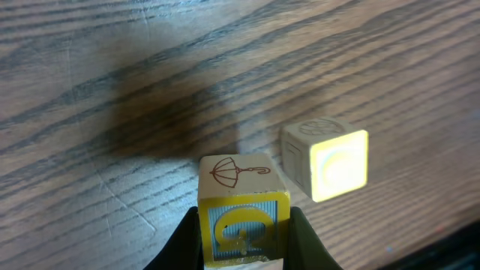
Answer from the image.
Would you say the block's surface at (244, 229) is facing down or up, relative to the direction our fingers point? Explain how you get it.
Normal (right, down, forward): x=0.14, y=0.21, z=-0.97
Fingers: x=0.01, y=-0.44, z=0.90
Result: Up

